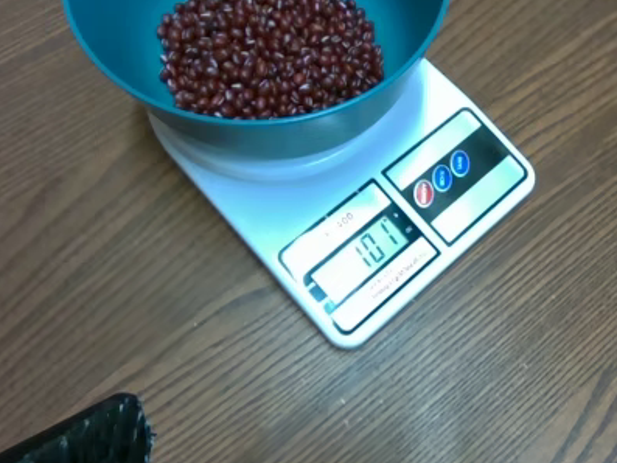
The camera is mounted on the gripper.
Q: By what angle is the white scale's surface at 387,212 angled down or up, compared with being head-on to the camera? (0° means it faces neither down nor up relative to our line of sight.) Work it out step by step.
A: Normal (right, down, forward): x=-0.04, y=-0.28, z=-0.96
Result: up by 19°
